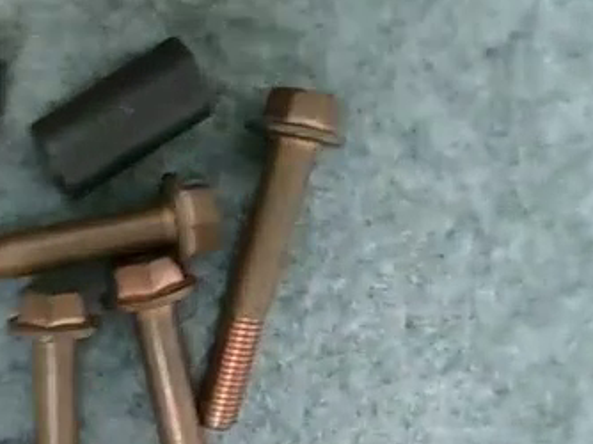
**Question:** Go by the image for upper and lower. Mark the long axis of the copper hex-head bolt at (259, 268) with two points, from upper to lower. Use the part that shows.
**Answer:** (311, 91) and (212, 428)

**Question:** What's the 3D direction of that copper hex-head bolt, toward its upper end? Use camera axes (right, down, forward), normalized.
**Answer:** x=0.26, y=-0.97, z=-0.03

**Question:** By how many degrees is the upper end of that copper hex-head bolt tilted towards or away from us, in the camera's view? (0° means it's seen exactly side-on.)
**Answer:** 6 deg towards us.

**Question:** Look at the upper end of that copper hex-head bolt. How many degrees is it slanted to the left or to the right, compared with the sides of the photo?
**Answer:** 16 deg to the right.

